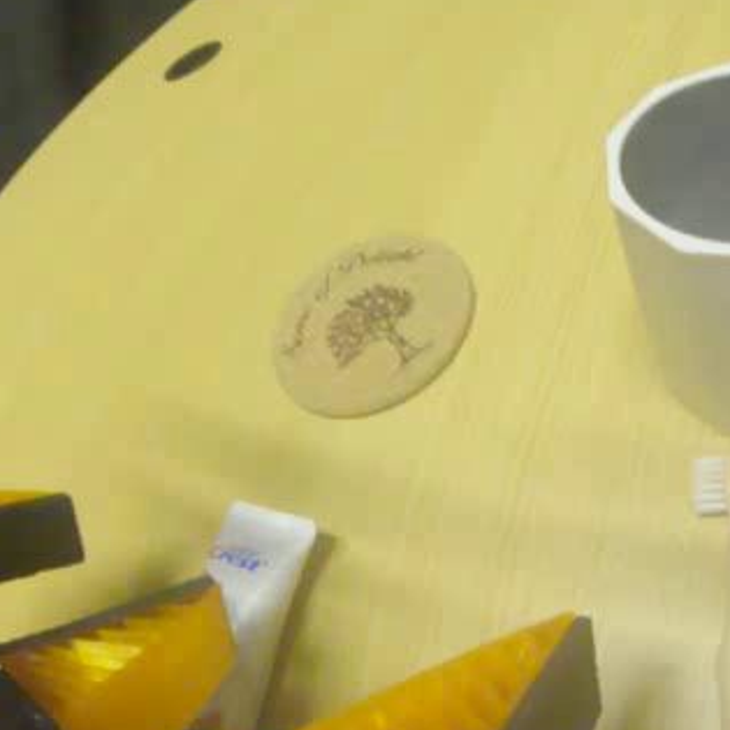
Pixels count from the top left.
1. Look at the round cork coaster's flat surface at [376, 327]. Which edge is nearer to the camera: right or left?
the right edge
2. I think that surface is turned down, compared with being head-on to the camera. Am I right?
no
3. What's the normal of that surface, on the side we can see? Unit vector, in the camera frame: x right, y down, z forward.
x=-0.46, y=-0.48, z=-0.74
